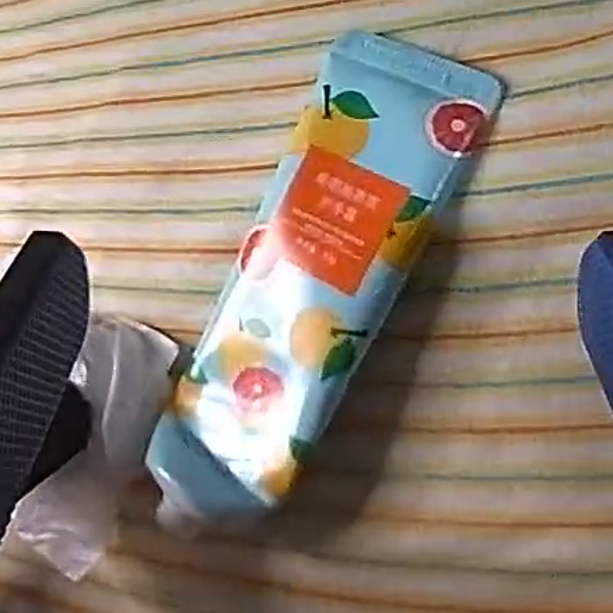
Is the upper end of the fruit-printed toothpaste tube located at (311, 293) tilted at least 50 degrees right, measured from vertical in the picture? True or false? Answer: False
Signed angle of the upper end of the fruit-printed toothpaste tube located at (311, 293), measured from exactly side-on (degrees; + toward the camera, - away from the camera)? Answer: 6
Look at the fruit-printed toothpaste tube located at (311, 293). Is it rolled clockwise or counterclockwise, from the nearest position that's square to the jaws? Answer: Clockwise
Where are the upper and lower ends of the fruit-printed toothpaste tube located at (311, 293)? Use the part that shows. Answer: (429, 46) and (187, 535)
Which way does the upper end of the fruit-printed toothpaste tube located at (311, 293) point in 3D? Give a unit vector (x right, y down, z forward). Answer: (0.43, -0.89, -0.10)
